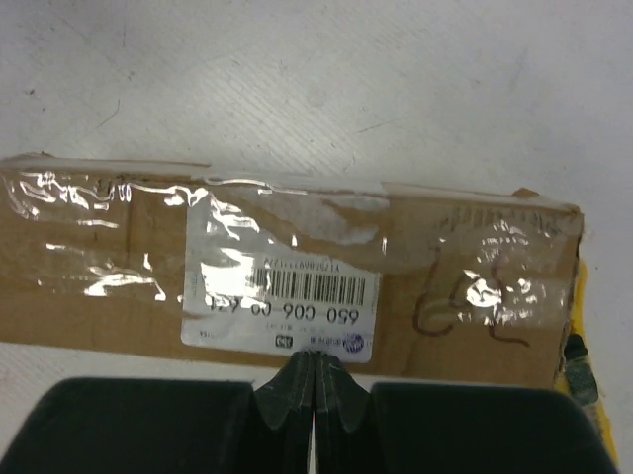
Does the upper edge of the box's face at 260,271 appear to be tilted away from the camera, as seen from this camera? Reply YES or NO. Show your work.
Normal (right, down, forward): (-0.02, 0.11, -0.99)
Result: NO
